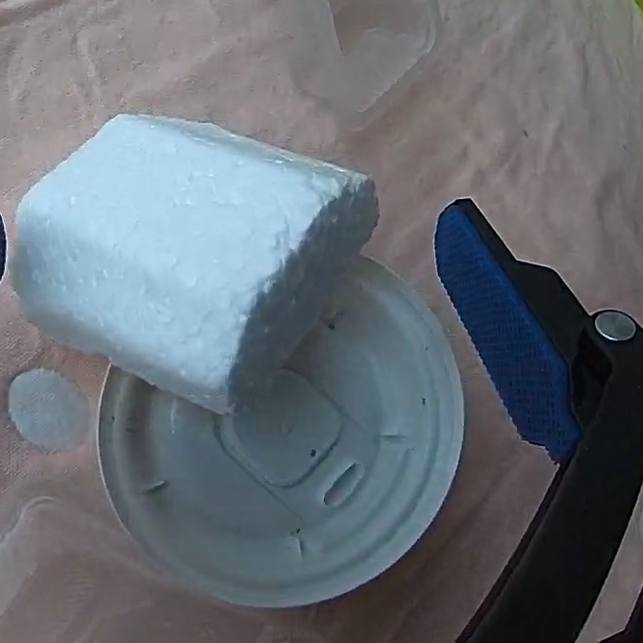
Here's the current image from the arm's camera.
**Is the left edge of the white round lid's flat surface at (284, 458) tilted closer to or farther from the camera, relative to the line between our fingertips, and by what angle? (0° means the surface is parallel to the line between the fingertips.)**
Closer by 15 degrees

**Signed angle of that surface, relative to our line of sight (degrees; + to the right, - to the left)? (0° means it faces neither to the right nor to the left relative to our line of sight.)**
23

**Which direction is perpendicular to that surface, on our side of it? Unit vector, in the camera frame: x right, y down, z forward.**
[0.44, -0.09, -0.89]

